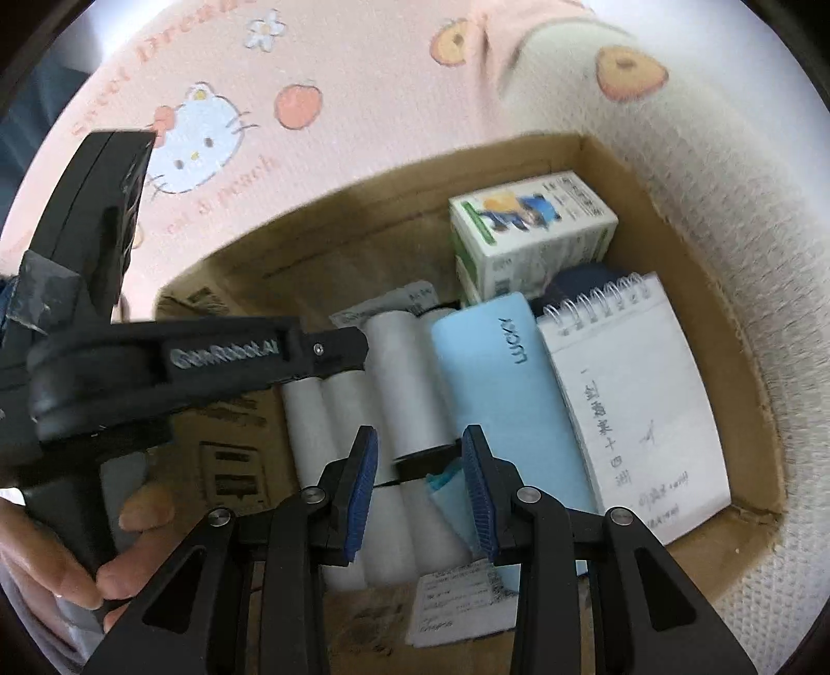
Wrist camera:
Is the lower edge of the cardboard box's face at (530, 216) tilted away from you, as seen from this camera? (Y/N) N
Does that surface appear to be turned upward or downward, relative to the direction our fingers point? Up
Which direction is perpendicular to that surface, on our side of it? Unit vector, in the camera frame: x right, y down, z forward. x=-0.19, y=-0.41, z=-0.89
